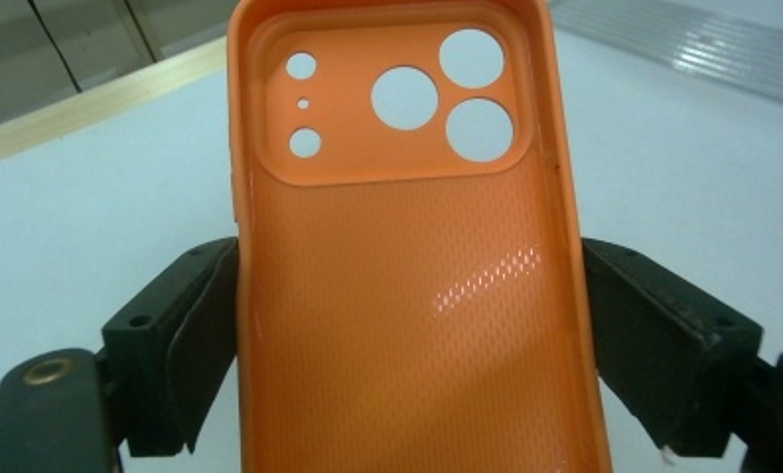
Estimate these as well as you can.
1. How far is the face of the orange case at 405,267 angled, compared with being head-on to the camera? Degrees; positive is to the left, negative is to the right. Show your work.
Normal (right, down, forward): [0.05, -0.13, -0.99]
Result: -5
